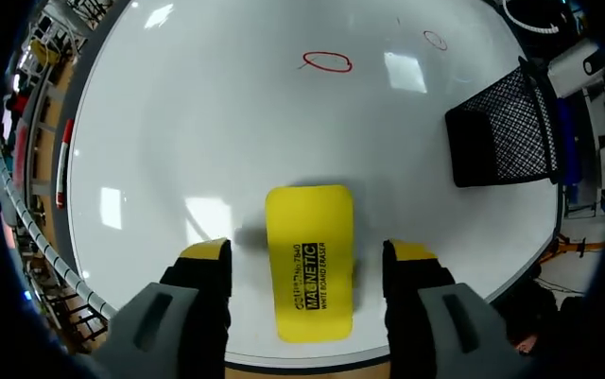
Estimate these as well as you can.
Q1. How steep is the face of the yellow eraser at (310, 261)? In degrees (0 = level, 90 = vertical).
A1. 2 degrees.

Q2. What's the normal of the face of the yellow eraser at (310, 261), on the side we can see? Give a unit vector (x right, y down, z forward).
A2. x=-0.01, y=-0.03, z=-1.00

